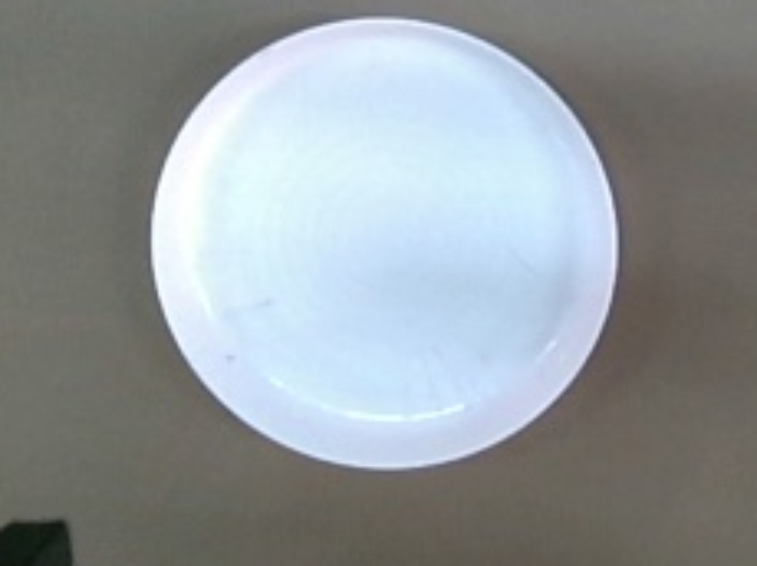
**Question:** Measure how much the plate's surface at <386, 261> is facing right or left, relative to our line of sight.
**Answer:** 6 degrees left

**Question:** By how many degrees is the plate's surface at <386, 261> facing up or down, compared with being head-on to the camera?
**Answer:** 16 degrees down

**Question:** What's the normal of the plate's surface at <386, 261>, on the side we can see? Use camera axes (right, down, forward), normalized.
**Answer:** [-0.10, 0.29, -0.95]

